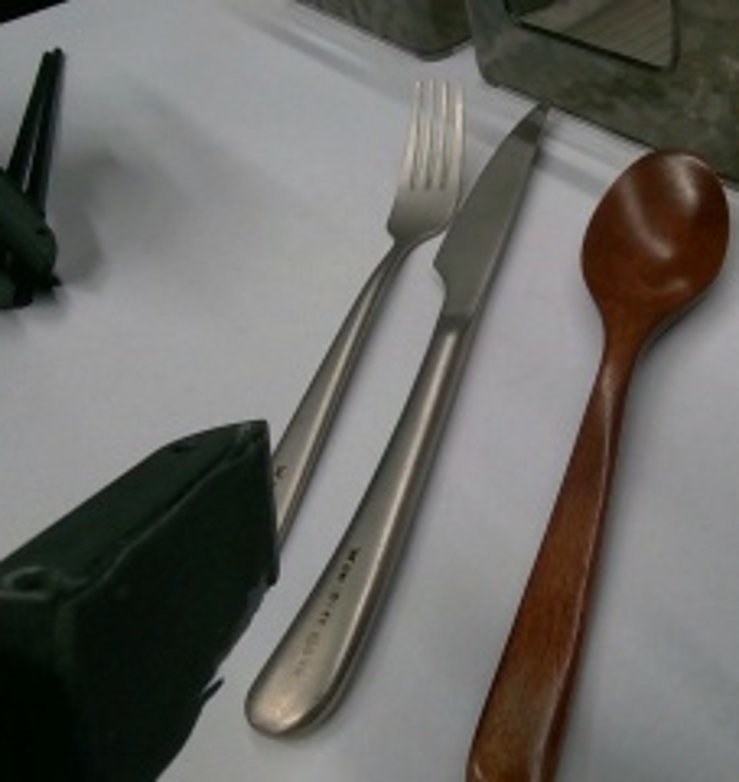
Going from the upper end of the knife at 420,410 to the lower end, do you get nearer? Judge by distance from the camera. yes
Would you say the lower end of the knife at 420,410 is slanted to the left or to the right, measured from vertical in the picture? to the left
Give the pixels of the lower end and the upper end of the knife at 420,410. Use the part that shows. 302,743 and 531,101
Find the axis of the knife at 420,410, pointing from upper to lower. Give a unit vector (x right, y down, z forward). [-0.32, 0.78, -0.54]
